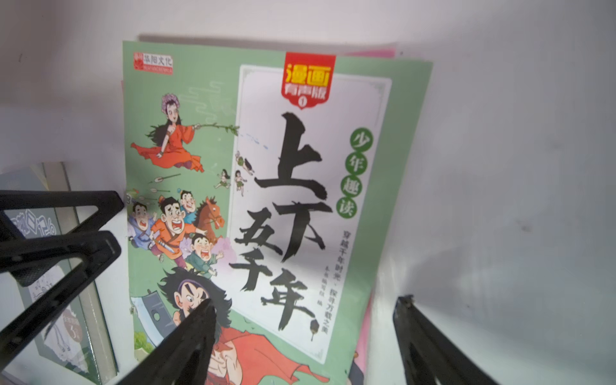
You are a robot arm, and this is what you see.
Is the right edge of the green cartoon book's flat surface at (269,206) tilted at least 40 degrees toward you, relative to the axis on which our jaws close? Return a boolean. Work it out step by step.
Normal (right, down, forward): [-0.35, 0.20, -0.92]
Line between the fingertips: [1.00, 0.01, 0.02]
Result: false
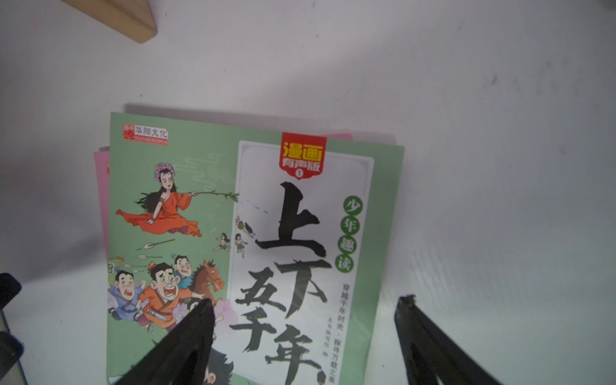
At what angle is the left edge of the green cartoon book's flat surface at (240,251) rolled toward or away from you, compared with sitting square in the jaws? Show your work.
Normal (right, down, forward): [-0.17, 0.12, -0.98]
Line between the fingertips: [1.00, 0.01, 0.02]
Result: away by 11 degrees
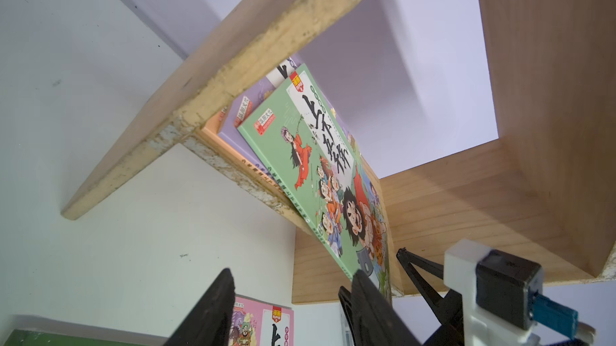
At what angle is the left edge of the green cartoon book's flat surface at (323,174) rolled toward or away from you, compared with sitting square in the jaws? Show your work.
Normal (right, down, forward): [0.85, -0.27, -0.46]
Line between the fingertips: [1.00, -0.01, 0.06]
Result: toward by 55 degrees
